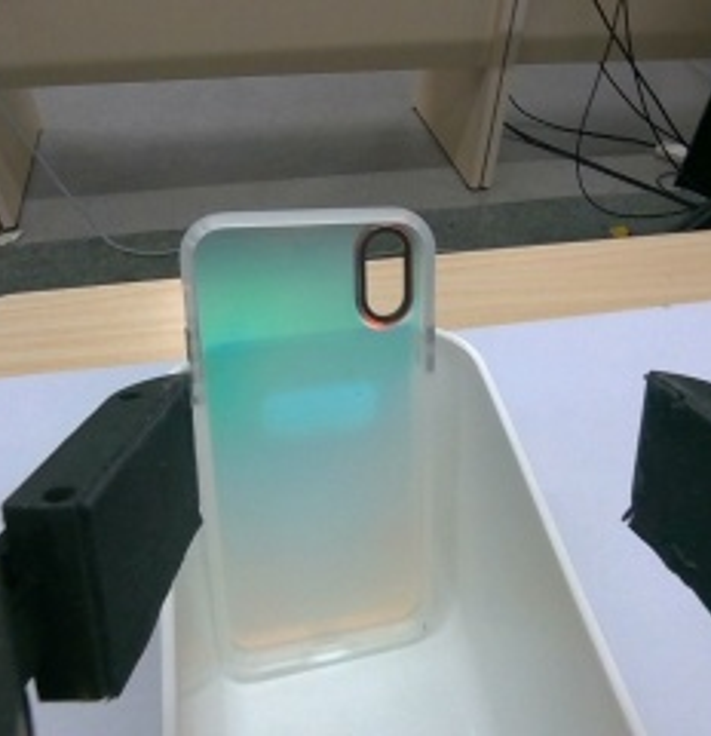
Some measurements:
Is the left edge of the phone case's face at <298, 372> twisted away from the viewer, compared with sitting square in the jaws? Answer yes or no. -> No
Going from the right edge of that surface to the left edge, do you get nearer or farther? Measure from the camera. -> Nearer
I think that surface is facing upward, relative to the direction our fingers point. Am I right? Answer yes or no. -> No
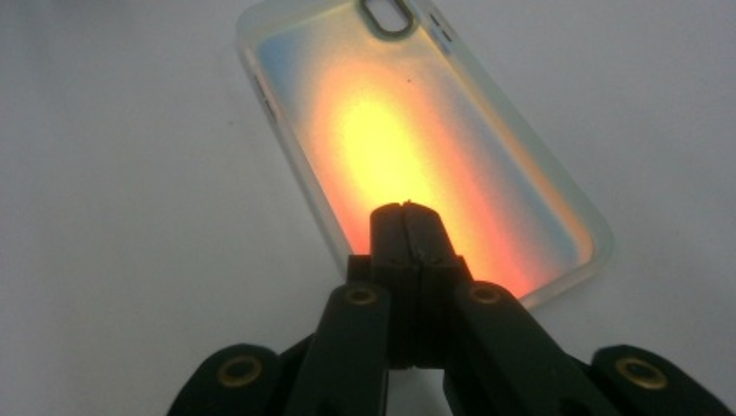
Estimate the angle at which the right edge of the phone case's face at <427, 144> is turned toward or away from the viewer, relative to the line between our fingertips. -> Toward by 2°
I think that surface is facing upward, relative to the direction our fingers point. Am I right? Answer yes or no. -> Yes
